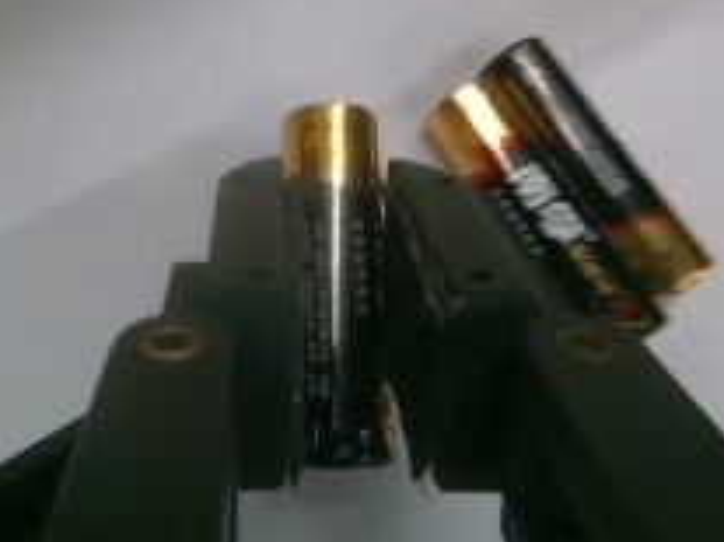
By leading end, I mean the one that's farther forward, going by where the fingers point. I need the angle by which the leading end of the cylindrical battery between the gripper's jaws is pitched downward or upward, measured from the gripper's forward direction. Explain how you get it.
Ends: upper (329, 103); lower (350, 467)
Axis, lower to upper (right, down, forward): x=-0.06, y=-0.98, z=0.21
Fingers: x=-0.12, y=-0.41, z=0.90
Result: Up by 53 deg
